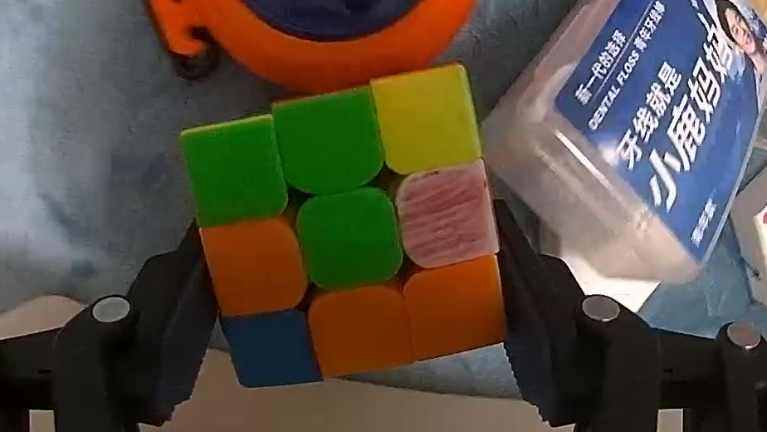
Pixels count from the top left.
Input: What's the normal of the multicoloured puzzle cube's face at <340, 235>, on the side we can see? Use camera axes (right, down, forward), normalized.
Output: (0.02, 0.22, -0.98)
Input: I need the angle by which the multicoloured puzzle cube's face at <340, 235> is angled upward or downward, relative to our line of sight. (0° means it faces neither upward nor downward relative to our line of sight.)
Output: downward by 15°
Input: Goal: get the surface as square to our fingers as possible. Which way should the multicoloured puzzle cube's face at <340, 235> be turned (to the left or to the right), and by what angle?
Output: turn it to the right by 3°
